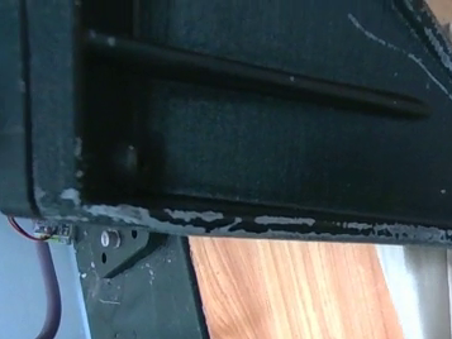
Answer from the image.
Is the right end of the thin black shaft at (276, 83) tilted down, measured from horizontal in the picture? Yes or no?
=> yes
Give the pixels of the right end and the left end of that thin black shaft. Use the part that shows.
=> (429, 111) and (86, 48)
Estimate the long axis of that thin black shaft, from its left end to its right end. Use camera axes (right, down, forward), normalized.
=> (1.00, 0.08, -0.04)
